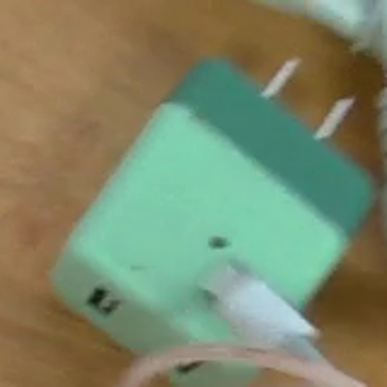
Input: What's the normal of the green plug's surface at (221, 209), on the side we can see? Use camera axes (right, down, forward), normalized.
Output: [0.31, -0.39, -0.87]
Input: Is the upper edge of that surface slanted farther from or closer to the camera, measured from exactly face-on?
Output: farther from the camera
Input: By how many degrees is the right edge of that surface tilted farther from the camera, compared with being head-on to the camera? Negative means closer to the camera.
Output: 21
